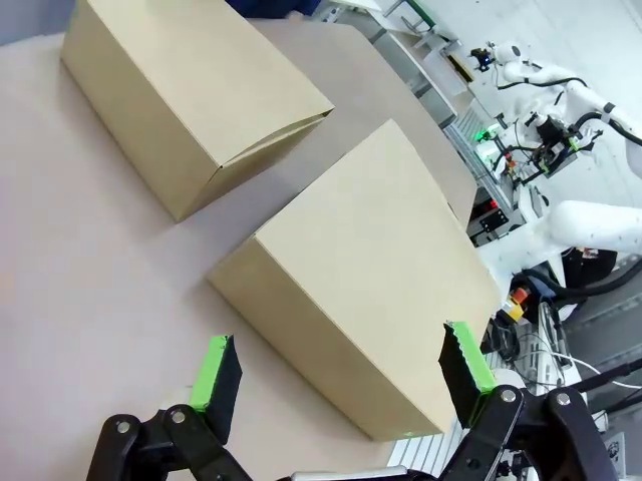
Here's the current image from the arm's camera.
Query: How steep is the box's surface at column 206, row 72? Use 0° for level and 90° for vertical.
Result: 4°
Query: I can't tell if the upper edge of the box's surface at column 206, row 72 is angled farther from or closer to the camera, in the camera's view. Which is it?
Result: Farther from the camera
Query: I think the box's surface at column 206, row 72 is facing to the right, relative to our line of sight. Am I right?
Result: Yes
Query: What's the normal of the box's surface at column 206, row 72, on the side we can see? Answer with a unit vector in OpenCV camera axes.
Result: (0.60, -0.40, -0.70)
